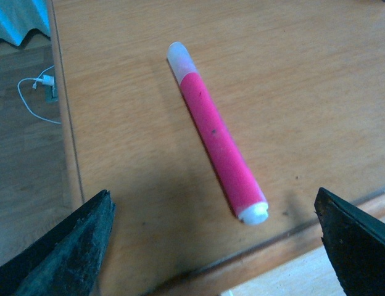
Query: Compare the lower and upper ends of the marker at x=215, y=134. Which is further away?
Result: Upper
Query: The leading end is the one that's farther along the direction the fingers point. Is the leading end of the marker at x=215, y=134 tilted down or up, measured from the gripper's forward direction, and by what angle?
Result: 25° up
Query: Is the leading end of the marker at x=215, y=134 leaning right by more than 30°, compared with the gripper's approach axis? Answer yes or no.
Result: No
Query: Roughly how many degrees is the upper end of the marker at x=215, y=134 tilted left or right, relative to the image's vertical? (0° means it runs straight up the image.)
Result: 26° left
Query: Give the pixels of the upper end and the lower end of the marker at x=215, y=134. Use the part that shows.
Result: x=171, y=44 and x=257, y=224
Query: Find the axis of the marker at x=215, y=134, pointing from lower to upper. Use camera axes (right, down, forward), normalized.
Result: [-0.31, -0.78, 0.54]
